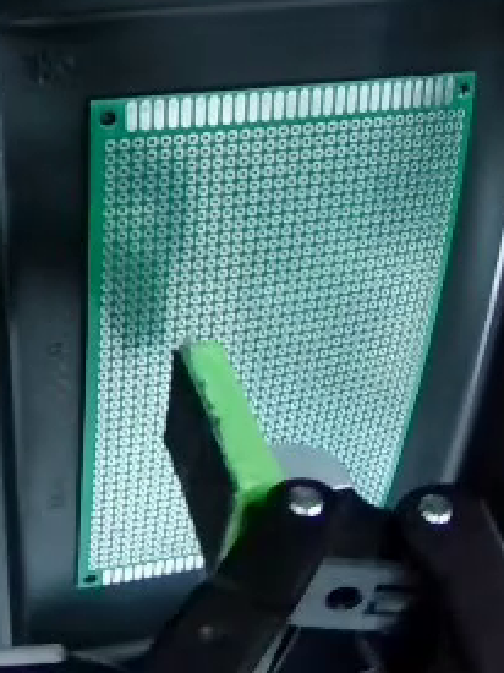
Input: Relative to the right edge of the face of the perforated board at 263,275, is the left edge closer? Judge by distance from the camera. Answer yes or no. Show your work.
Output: Normal (right, down, forward): (0.36, 0.53, -0.77)
Result: yes
